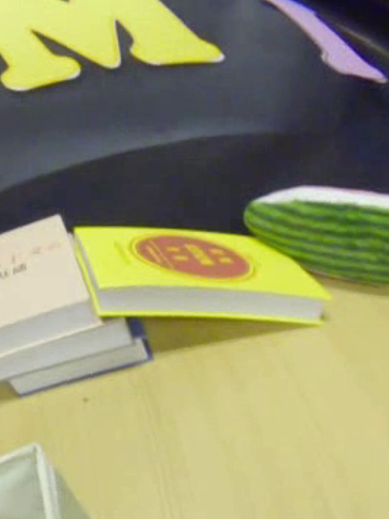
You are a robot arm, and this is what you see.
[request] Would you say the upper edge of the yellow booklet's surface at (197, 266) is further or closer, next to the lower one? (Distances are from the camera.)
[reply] further
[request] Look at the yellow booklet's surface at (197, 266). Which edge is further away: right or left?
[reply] right
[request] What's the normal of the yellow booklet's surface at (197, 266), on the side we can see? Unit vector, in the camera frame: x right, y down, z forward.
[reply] x=0.15, y=-0.90, z=-0.41
